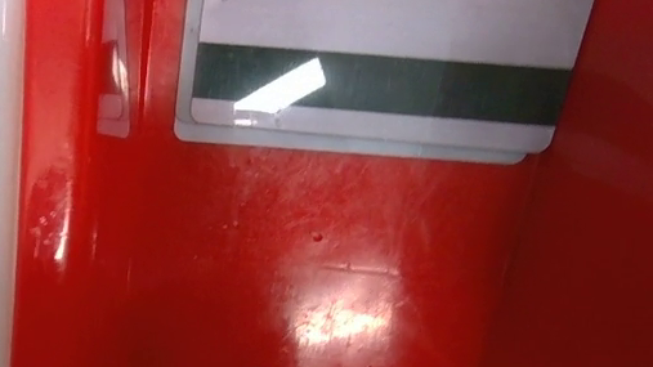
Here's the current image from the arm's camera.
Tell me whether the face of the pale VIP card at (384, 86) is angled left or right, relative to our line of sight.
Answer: right
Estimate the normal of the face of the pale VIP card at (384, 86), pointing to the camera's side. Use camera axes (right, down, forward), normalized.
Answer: (0.26, 0.10, -0.96)
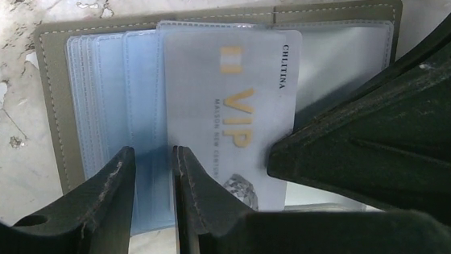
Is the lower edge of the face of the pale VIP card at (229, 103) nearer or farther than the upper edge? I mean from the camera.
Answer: farther
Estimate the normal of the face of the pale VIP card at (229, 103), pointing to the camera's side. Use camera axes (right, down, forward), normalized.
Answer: (0.20, 0.35, -0.92)
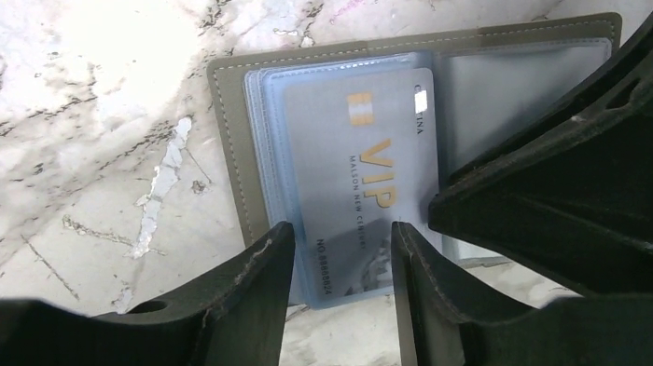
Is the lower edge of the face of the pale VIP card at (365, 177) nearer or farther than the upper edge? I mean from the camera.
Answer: farther
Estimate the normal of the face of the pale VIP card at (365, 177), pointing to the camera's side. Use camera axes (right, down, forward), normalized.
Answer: (0.08, 0.31, -0.95)
